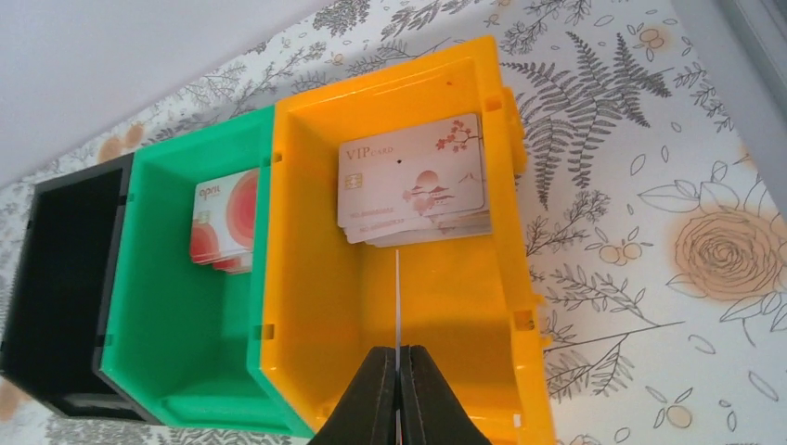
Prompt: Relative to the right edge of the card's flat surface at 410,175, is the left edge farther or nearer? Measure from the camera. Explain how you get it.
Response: Normal (right, down, forward): [-0.40, -0.22, -0.89]
Result: Farther

